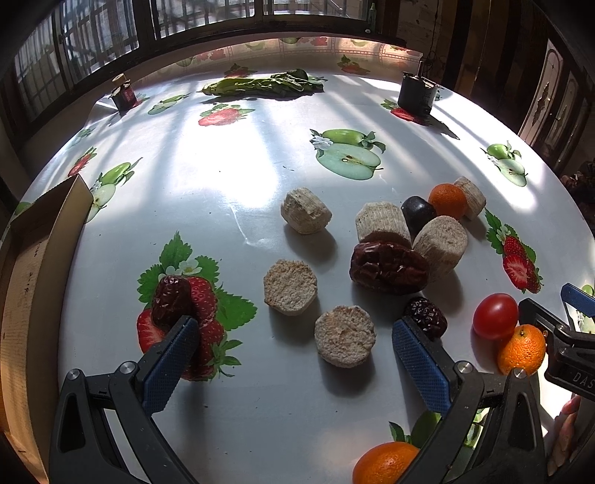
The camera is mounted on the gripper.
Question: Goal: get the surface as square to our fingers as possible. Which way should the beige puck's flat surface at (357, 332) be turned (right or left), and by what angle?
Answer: Turn it 3° right.

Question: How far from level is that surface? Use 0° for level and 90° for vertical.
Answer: 8°.

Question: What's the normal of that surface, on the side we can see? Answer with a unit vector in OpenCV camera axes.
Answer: (-0.02, -0.46, -0.89)

